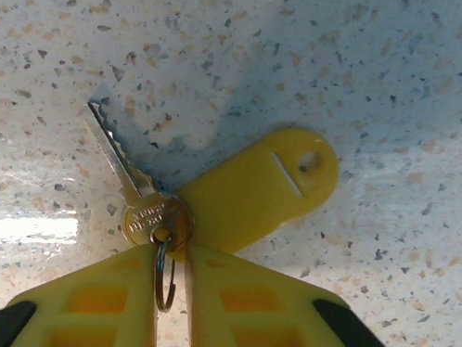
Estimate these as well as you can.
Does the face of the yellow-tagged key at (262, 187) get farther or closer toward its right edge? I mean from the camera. farther
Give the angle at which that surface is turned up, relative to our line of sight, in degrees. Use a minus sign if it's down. -24
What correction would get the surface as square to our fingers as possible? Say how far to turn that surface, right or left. turn it left by 2 deg
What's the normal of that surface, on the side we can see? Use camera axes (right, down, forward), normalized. x=0.19, y=0.36, z=-0.91
